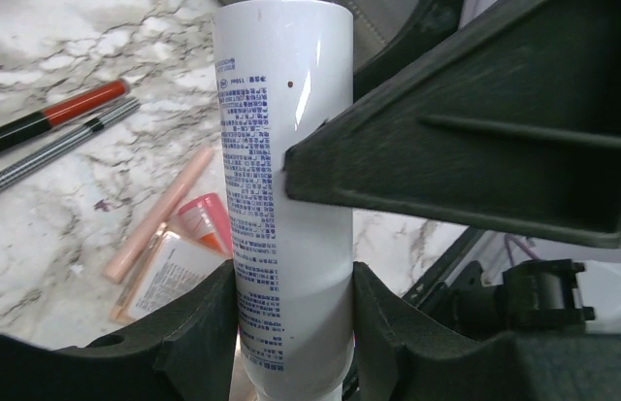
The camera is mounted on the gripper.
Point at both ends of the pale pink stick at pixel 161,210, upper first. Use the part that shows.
210,147 and 108,279
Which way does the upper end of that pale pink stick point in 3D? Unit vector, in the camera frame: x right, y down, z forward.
x=0.34, y=-0.71, z=0.62
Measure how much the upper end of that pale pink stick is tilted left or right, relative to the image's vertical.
38 degrees right
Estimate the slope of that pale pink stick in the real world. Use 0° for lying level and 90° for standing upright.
1 degree
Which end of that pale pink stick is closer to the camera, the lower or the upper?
the lower end
